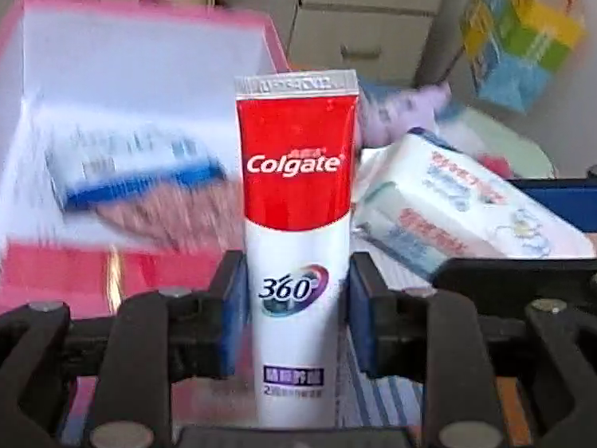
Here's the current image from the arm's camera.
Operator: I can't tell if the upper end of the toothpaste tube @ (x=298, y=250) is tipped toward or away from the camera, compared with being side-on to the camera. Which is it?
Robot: toward
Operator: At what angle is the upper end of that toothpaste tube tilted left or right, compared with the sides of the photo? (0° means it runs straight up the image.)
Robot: 0 degrees
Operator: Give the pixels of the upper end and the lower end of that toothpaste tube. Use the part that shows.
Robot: (x=298, y=70) and (x=298, y=428)
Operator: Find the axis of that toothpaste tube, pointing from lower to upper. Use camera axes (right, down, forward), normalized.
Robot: [0.00, -0.99, -0.14]
